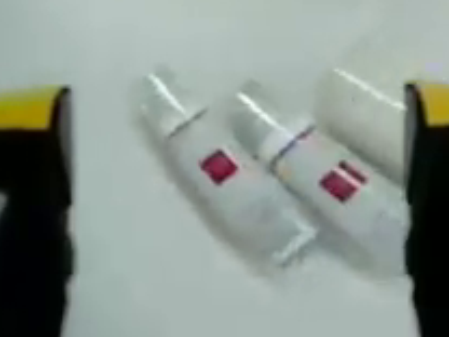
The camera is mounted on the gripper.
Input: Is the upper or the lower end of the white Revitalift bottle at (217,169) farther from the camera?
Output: The upper end
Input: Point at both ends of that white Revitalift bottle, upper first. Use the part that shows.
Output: (142,79) and (299,253)
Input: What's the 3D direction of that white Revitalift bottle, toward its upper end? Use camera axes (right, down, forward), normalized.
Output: (-0.58, -0.69, 0.44)
